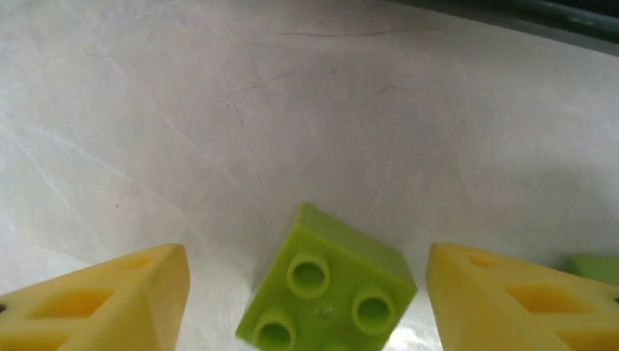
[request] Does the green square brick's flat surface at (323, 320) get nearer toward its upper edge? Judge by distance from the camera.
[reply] yes
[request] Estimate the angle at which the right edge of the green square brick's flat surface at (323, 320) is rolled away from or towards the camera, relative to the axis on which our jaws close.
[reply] 5° towards the camera
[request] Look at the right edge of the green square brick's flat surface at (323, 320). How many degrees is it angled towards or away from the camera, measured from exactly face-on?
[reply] 3° towards the camera
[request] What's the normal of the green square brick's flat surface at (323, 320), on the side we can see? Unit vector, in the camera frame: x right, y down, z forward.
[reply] (-0.08, 0.19, -0.98)
